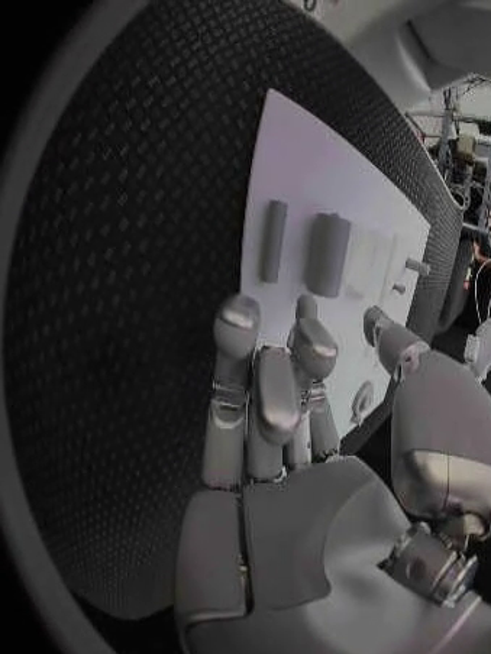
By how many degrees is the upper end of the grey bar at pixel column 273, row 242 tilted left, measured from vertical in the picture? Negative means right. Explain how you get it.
Ends: upper column 279, row 201; lower column 267, row 282
Result: -8
